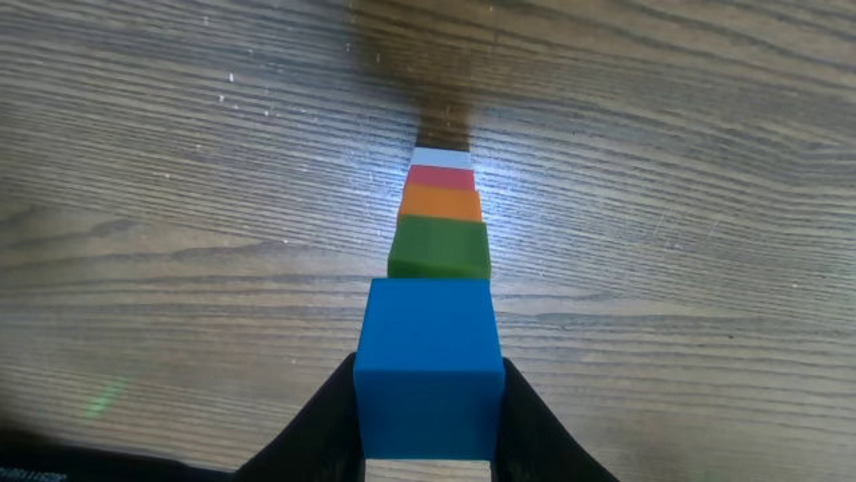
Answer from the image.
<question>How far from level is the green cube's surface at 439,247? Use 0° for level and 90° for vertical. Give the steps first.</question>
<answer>Normal (right, down, forward): (0.06, -0.84, -0.55)
Up: (-0.06, 0.46, -0.89)
Result: 84 deg</answer>
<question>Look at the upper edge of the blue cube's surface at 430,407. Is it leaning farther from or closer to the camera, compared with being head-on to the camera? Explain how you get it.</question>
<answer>Normal (right, down, forward): (-0.04, 0.41, -0.91)
Result: Closer</answer>
